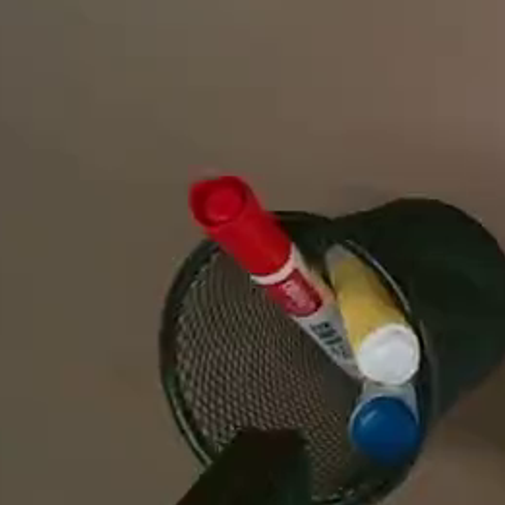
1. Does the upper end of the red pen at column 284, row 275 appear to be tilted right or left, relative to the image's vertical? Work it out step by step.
Ends: upper column 204, row 176; lower column 362, row 371
Result: Left.
